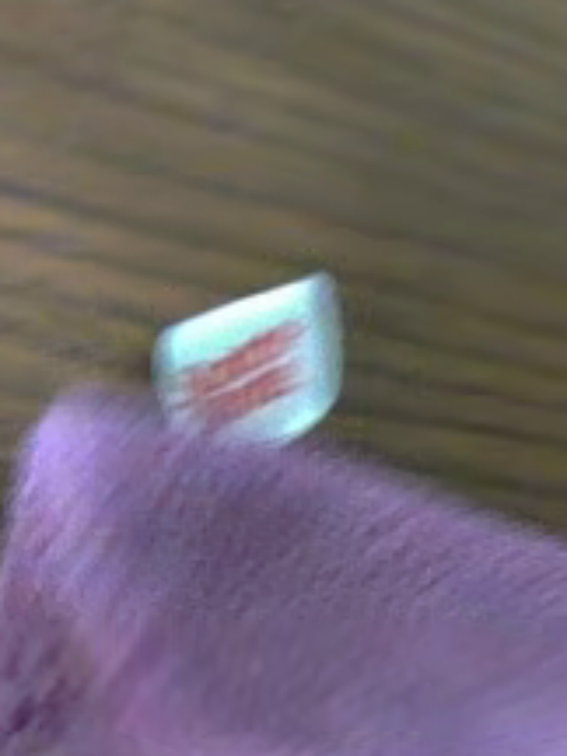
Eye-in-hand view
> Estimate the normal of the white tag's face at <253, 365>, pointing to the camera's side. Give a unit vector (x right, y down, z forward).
(0.15, -0.23, -0.96)
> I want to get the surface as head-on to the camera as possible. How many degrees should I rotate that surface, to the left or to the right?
turn it left by 8°
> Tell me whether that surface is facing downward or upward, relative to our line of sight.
up
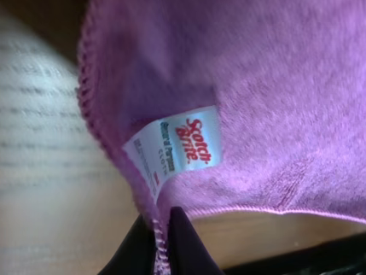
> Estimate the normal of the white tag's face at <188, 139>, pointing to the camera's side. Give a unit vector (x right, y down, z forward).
(0.31, 0.62, -0.72)
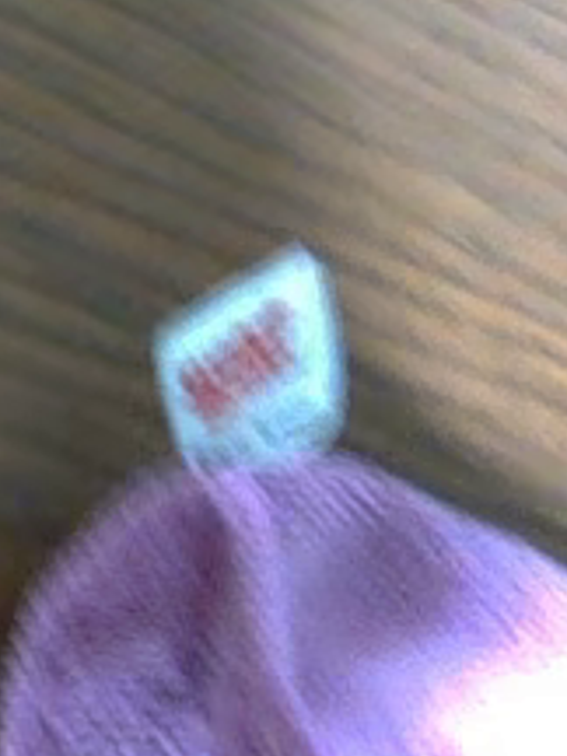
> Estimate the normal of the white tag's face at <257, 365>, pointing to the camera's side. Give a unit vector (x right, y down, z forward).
(0.64, -0.08, -0.76)
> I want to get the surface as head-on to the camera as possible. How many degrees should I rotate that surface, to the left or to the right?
turn it left by 39°
